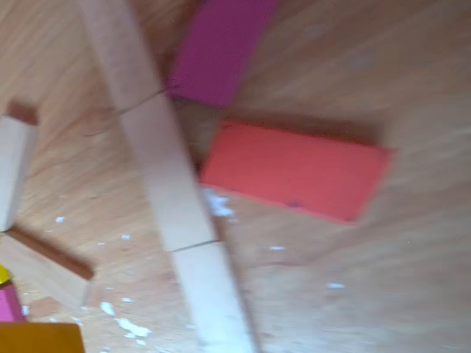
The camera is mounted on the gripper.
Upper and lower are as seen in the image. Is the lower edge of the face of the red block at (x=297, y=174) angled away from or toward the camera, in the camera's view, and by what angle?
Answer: away from the camera by 3°
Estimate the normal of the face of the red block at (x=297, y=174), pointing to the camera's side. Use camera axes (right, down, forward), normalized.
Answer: [0.01, 0.04, -1.00]
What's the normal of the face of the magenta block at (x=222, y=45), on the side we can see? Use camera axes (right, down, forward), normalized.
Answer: [0.05, 0.07, -1.00]
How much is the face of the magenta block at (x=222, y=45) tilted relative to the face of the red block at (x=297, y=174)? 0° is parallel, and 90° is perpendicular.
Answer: 2°
